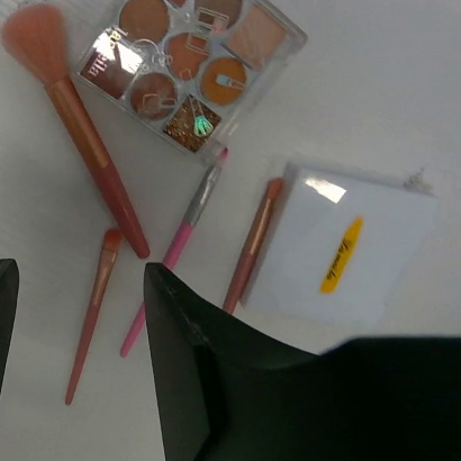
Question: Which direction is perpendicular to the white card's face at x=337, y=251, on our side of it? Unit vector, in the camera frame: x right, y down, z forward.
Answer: (0.35, 0.40, -0.85)

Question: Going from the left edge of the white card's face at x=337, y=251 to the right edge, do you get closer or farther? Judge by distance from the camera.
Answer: Farther

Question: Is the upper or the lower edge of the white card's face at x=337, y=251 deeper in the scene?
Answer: The lower edge

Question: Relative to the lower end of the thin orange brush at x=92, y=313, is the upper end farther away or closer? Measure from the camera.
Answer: Closer

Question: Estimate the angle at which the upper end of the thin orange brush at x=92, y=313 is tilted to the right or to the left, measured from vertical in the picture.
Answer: To the right by 15°

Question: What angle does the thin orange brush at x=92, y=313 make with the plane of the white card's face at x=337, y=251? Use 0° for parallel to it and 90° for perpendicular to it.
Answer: 2°

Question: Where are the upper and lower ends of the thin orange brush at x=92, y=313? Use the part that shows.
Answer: x=115, y=228 and x=67, y=404

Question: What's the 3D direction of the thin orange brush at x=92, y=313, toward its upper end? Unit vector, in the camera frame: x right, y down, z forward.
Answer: (0.33, -0.89, -0.32)

